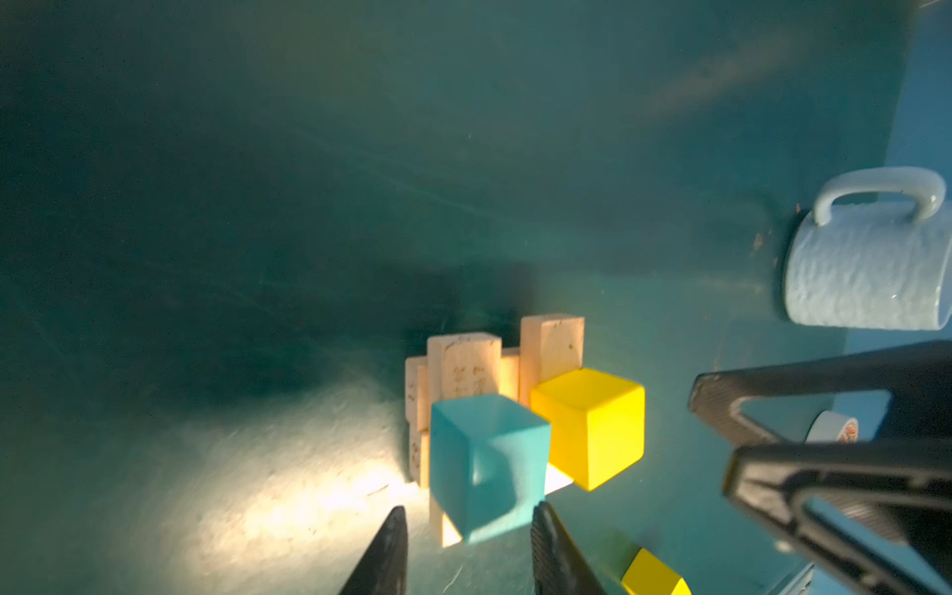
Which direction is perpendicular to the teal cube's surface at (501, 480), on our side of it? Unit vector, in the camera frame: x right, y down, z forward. x=0.44, y=0.02, z=-0.90
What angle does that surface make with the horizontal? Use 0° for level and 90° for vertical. 6 degrees
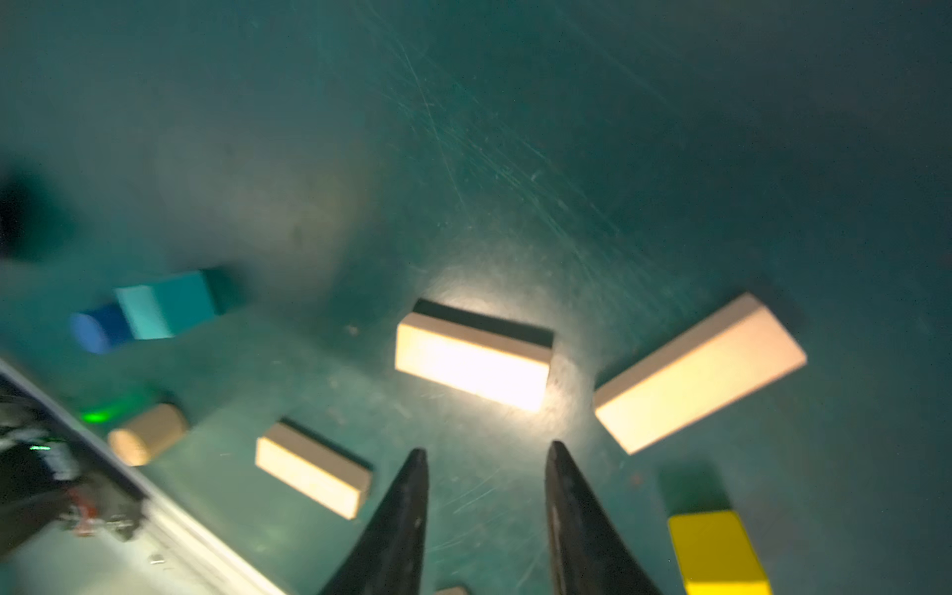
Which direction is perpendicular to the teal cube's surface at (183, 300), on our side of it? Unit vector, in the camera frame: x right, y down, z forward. x=0.93, y=-0.06, z=-0.37
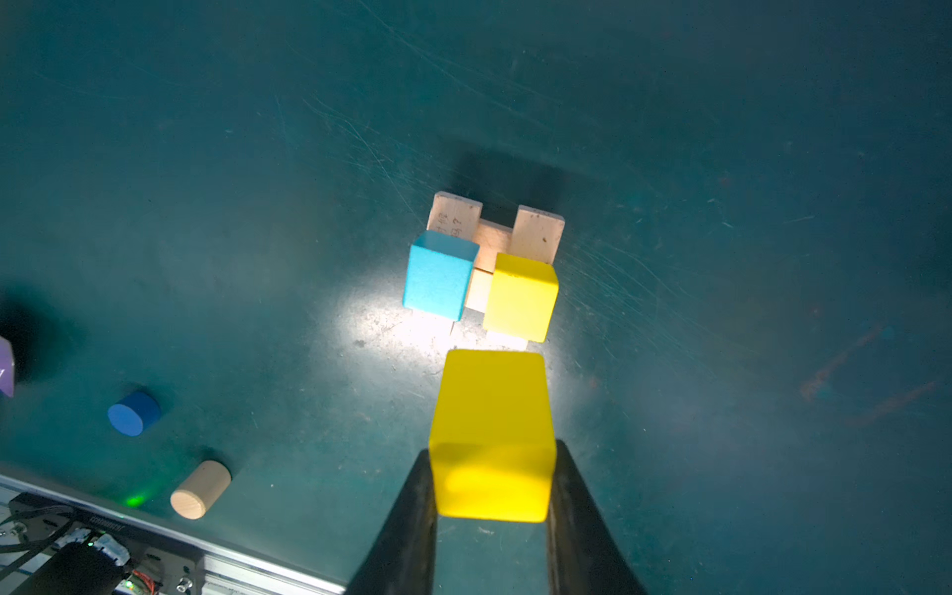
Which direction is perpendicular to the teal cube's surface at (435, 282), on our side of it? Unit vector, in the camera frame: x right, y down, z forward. x=-0.05, y=0.36, z=-0.93
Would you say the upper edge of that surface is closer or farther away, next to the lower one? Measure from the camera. closer
